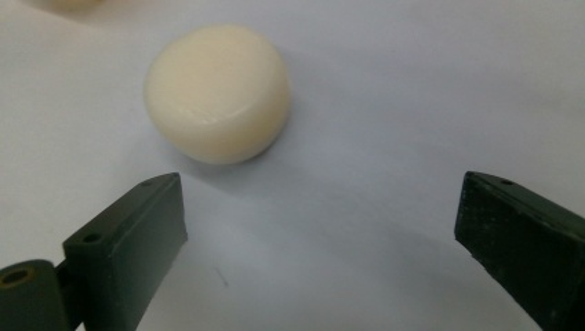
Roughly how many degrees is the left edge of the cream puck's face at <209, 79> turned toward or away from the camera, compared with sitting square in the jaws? away from the camera by 4°
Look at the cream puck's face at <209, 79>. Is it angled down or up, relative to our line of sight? up
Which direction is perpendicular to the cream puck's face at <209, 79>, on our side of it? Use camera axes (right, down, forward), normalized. [-0.06, -0.39, -0.92]
